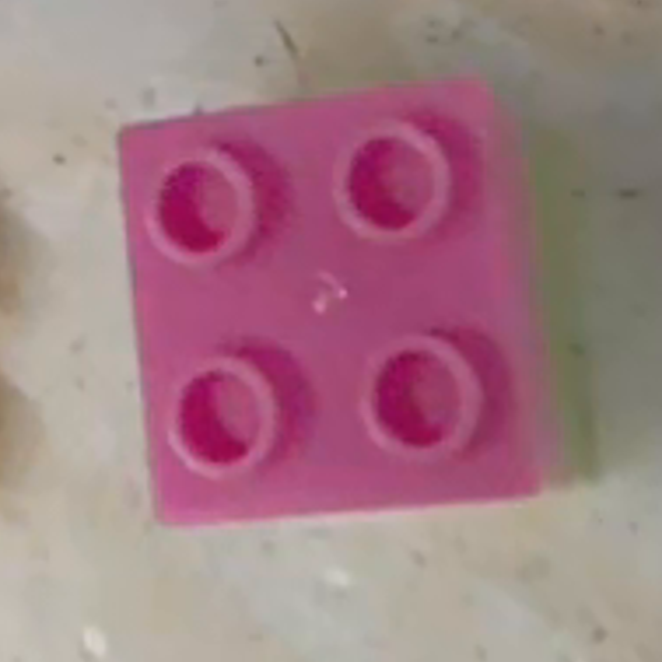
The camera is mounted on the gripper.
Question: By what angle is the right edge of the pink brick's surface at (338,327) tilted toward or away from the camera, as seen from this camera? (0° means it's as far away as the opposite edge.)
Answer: Toward the camera by 15°

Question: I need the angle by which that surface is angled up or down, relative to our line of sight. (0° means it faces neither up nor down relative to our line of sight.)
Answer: 0°

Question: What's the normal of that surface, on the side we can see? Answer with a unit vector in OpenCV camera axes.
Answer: (-0.26, 0.01, -0.97)

